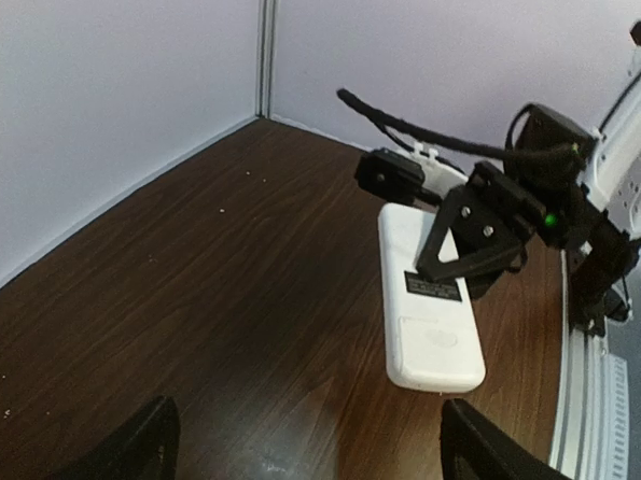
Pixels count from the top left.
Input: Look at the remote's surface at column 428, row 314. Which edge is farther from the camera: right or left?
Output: The right edge
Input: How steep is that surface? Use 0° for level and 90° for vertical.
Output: 5°
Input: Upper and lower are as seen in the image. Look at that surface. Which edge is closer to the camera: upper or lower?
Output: The lower edge
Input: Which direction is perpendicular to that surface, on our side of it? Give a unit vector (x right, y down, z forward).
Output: [0.19, -0.70, -0.69]
